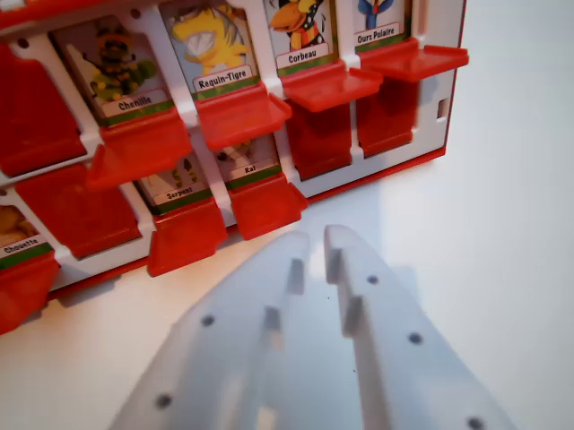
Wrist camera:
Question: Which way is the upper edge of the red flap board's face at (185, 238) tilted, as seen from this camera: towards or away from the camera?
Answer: Away

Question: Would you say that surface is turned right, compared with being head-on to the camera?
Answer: No

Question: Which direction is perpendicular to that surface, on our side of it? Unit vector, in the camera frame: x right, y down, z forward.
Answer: (-0.19, -0.83, -0.53)

